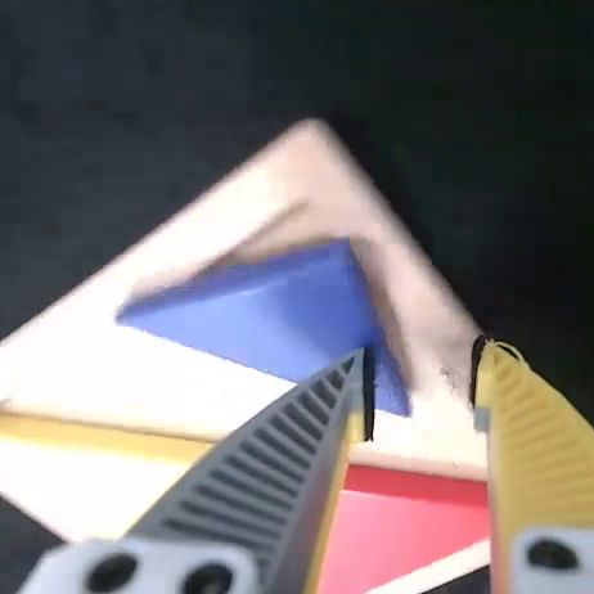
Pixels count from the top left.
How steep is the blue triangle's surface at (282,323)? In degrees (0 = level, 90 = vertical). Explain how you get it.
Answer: Normal (right, down, forward): x=-0.11, y=0.62, z=-0.78
Up: x=-0.17, y=0.50, z=-0.85
Result: 9°
